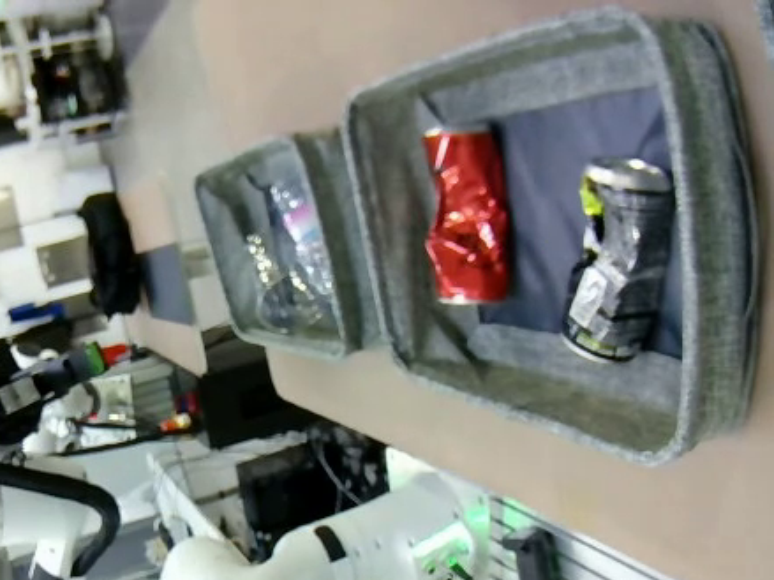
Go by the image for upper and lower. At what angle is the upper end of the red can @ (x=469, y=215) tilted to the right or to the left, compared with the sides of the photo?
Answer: To the left by 1 deg.
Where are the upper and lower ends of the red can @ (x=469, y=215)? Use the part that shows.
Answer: (x=466, y=127) and (x=469, y=302)
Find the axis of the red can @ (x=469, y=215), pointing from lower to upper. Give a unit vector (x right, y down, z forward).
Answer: x=-0.01, y=-0.98, z=-0.20
